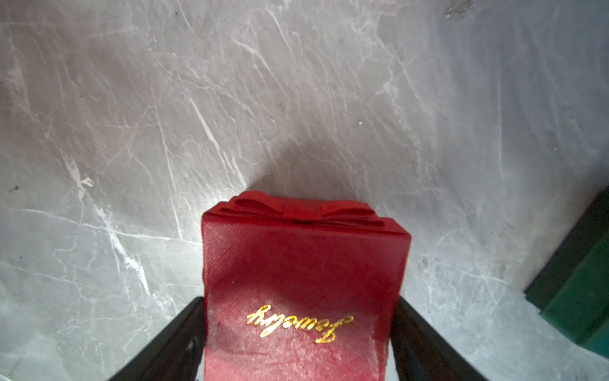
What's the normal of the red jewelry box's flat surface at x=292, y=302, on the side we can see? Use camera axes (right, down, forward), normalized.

[0.04, 0.17, -0.98]

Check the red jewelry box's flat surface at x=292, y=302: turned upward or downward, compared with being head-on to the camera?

Down

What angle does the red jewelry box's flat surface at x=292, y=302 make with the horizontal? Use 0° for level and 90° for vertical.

5 deg

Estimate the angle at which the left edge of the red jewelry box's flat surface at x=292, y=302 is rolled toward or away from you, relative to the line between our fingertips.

1 deg toward

